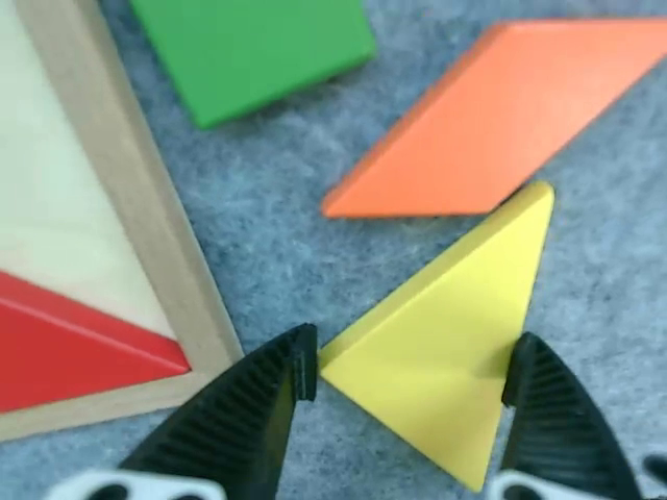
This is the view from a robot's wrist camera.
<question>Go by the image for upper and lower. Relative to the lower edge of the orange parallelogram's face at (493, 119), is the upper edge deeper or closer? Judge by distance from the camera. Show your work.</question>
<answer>Normal (right, down, forward): x=0.05, y=0.47, z=-0.88
Result: Closer</answer>
